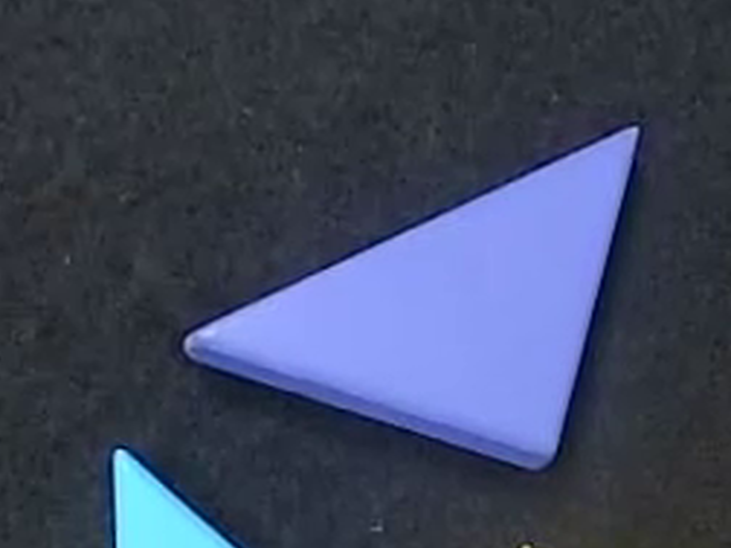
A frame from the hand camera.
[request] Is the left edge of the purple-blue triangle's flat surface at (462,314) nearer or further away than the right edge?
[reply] nearer
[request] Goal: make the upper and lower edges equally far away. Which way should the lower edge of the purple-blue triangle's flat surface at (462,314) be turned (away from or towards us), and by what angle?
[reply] turn it 19 degrees away from us
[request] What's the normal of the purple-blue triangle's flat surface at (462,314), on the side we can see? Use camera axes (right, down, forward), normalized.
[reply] x=0.10, y=-0.35, z=-0.93
